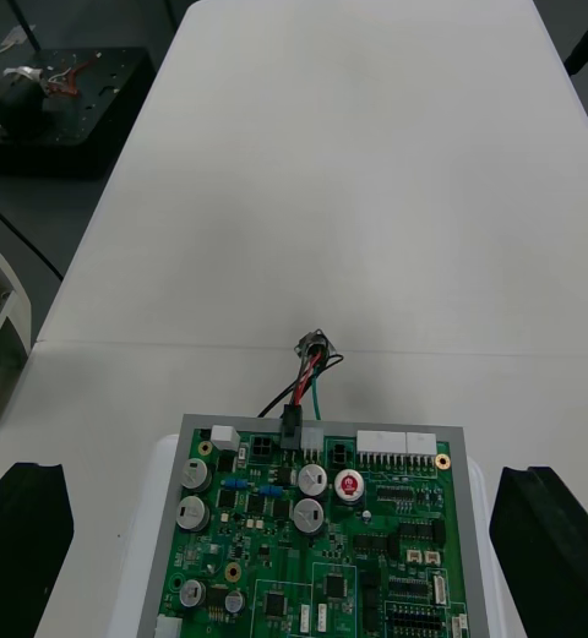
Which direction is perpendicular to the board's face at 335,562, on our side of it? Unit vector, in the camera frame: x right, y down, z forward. [-0.13, -0.46, -0.88]
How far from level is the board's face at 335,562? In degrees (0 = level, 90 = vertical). 3 degrees
